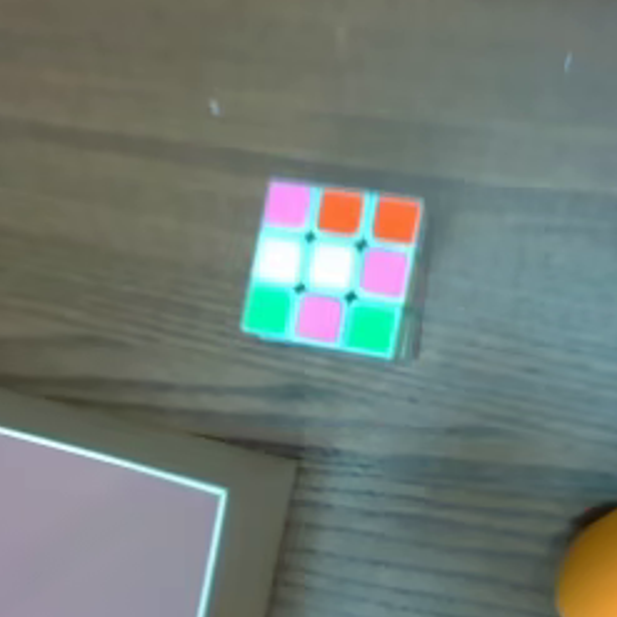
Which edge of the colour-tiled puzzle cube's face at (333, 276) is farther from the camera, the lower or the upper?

Upper.

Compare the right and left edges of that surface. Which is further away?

Left.

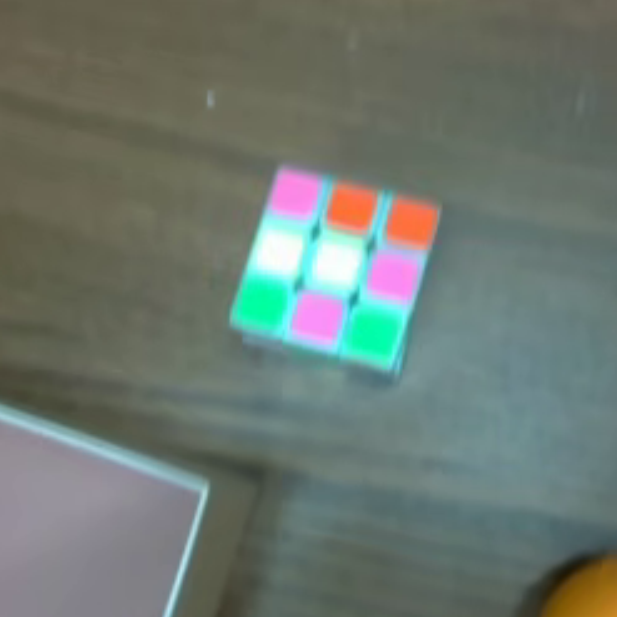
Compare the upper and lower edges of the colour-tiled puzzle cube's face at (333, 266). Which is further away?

Upper.

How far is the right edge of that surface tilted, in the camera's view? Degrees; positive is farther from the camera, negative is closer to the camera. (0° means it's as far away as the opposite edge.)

-4

